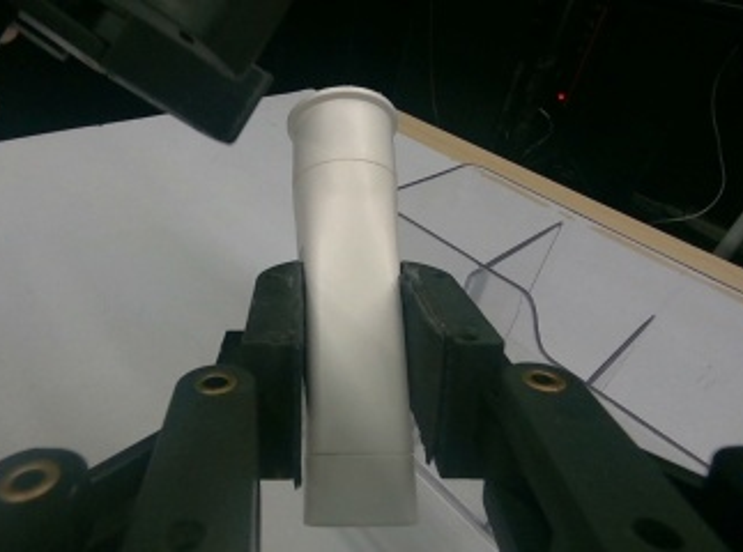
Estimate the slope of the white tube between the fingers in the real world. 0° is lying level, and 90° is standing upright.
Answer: 33°
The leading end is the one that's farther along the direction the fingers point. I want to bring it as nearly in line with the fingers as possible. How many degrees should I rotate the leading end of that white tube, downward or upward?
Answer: turn it 53° down
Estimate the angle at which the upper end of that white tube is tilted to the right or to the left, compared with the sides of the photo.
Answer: 3° left
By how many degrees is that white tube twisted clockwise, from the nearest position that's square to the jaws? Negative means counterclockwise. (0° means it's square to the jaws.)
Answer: -2
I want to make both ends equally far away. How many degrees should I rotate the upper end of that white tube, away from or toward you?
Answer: turn it 19° toward me
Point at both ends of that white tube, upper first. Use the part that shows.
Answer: (341, 87) and (365, 525)
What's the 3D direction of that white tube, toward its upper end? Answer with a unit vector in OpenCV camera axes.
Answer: (-0.06, -0.95, 0.32)
